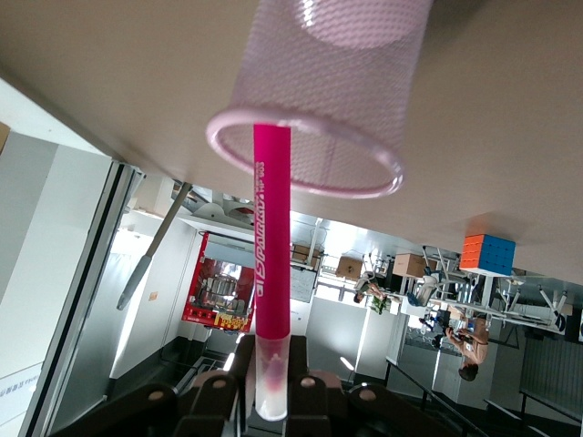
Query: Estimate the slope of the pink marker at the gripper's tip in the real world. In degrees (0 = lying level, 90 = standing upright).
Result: 65°
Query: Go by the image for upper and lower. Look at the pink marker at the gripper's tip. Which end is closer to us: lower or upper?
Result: The upper end
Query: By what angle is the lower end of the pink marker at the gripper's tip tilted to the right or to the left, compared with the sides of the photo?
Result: 0°
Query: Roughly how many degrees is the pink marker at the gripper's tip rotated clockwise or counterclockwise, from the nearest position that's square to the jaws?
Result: 2° clockwise
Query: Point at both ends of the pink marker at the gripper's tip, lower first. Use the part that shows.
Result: column 273, row 421 and column 272, row 124
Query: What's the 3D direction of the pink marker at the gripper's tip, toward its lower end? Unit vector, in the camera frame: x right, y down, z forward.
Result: x=-0.01, y=0.98, z=0.21
